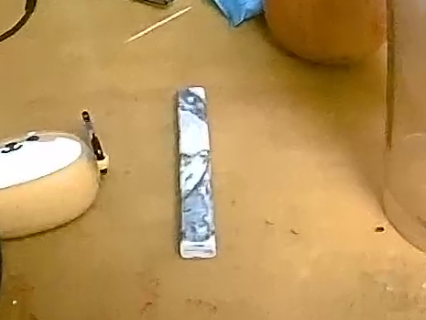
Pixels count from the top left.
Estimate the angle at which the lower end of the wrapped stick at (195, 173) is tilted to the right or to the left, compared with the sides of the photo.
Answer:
right by 3 deg
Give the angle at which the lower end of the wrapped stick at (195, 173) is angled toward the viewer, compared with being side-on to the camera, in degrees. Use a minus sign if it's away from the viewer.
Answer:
48
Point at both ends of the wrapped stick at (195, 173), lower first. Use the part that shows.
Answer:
(198, 259) and (189, 87)
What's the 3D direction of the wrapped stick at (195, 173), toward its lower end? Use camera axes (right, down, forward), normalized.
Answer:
x=0.04, y=0.67, z=-0.74
